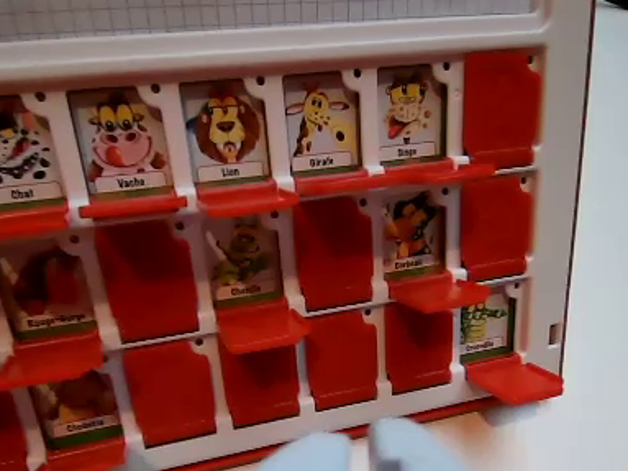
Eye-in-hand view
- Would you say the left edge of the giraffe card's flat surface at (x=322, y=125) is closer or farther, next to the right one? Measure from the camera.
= closer
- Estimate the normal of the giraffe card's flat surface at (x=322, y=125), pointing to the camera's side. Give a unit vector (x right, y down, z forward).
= (0.30, 0.17, -0.94)
